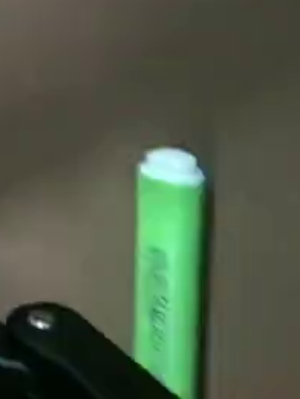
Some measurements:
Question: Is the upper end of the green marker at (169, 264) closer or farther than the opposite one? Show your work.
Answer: Ends: upper (172, 148); lower (165, 393)
Axis, lower to upper (right, down, forward): (0.08, -0.91, -0.40)
Result: Closer.

